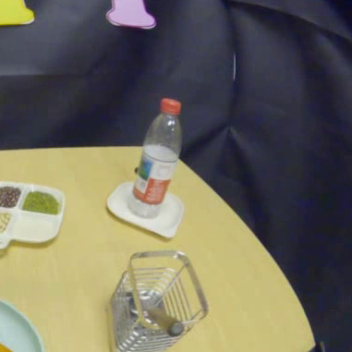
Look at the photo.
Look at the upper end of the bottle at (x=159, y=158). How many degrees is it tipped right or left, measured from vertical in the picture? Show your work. Ends: upper (x=171, y=98); lower (x=140, y=216)
Result: 15° right.
